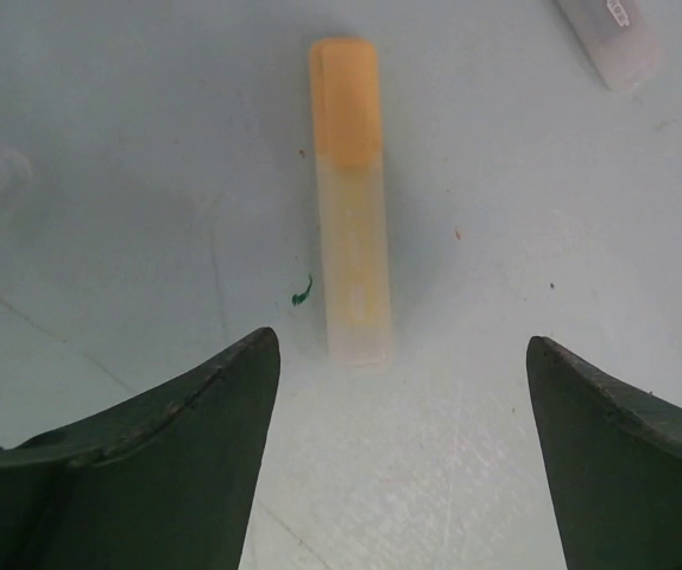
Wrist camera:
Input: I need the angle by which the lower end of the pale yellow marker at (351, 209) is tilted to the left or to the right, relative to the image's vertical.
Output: 3 degrees right
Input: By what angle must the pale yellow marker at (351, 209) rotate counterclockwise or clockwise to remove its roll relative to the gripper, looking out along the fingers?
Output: turn it 2 degrees CW
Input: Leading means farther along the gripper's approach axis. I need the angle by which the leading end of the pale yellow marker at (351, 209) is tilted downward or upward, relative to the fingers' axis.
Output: 48 degrees up
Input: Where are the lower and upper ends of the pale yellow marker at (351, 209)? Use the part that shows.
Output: (358, 365) and (343, 38)
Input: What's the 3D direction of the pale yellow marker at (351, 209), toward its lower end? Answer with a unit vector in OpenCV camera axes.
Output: x=0.05, y=0.99, z=0.14
